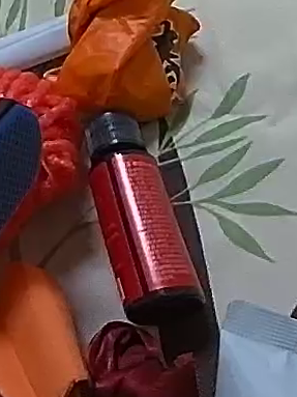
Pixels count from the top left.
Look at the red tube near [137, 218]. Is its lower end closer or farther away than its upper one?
closer
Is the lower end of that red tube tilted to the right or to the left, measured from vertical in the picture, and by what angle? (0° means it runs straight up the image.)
17° right
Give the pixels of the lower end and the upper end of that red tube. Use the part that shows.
[171, 322] and [107, 113]
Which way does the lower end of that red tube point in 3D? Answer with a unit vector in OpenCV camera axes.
(0.24, 0.83, -0.50)
